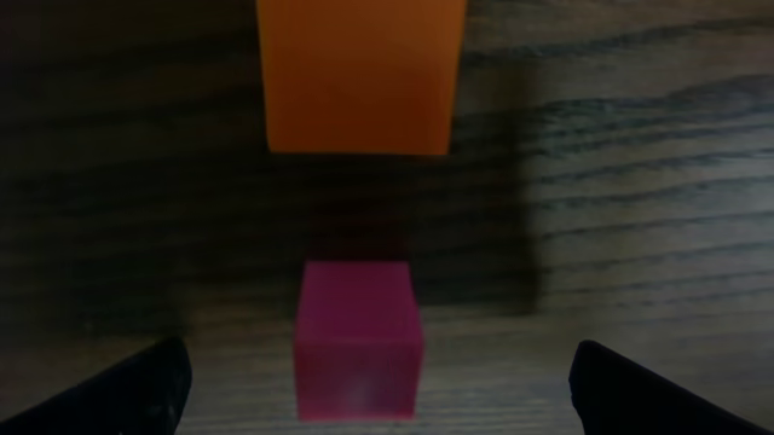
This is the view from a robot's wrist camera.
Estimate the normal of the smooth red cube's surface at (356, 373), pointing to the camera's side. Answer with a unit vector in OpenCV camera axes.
[0.08, 0.43, -0.90]
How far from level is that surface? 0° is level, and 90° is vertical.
3°
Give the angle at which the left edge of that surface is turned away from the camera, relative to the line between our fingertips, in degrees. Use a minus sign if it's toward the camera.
-7
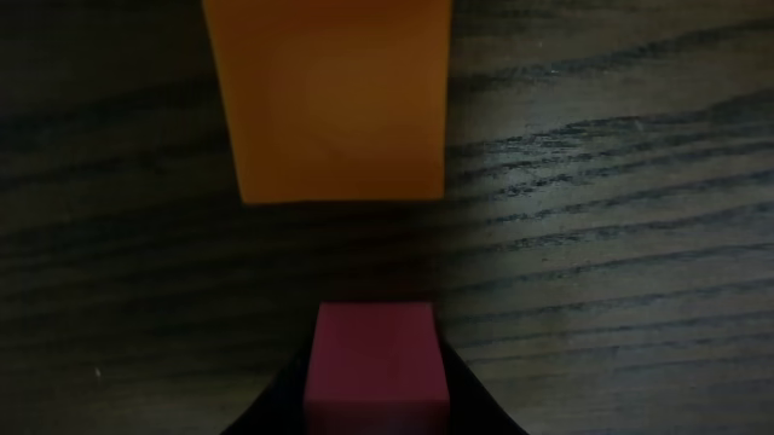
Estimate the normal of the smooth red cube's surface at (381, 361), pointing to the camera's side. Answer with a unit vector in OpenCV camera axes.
[0.03, -0.86, -0.51]
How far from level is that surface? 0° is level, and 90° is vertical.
86°
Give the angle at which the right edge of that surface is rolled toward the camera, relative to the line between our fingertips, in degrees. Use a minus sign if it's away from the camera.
-2
